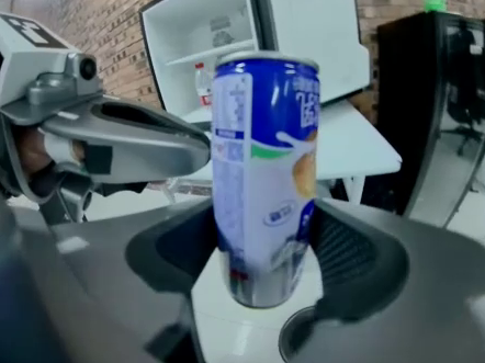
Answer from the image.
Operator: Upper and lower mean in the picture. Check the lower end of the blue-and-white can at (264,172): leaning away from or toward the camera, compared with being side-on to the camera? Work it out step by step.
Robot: Ends: lower (263,308); upper (264,51)
Axis, upper to lower (right, down, forward): (0.03, 0.92, 0.39)
Result: away from the camera
